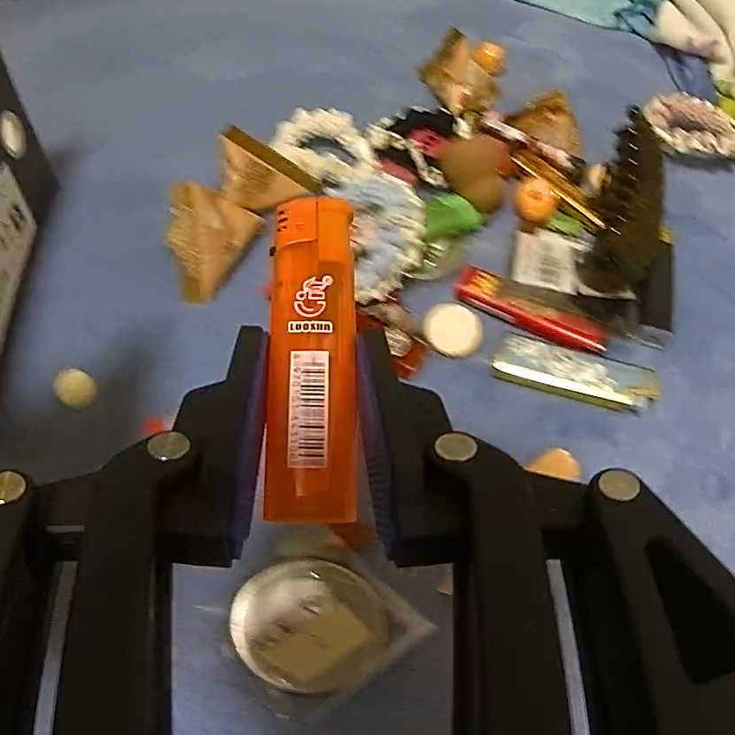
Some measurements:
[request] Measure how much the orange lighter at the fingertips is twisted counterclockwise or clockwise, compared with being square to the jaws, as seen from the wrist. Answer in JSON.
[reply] {"direction": "CW", "degrees": 1}
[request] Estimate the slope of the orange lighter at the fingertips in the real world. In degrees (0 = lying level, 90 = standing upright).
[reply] 17 deg.
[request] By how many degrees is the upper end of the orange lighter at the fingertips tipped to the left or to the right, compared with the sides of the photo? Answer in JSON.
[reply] {"direction": "right", "degrees": 1}
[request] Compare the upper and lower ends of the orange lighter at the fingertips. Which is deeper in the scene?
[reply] Upper.
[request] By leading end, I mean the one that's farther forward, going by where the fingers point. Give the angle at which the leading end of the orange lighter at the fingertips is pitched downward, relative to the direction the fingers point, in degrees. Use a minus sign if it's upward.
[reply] -47
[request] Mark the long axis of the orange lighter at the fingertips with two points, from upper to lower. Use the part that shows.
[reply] x=312, y=197 and x=308, y=523
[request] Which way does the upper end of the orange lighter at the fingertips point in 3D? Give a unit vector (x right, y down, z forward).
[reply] [-0.02, -0.98, 0.18]
